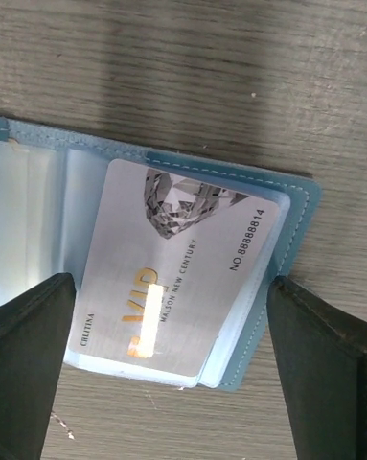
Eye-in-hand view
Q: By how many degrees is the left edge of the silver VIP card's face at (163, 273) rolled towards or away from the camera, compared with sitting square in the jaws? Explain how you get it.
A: Normal (right, down, forward): x=0.01, y=0.52, z=-0.85
Line between the fingertips: x=1.00, y=0.00, z=0.02
Result: 0°
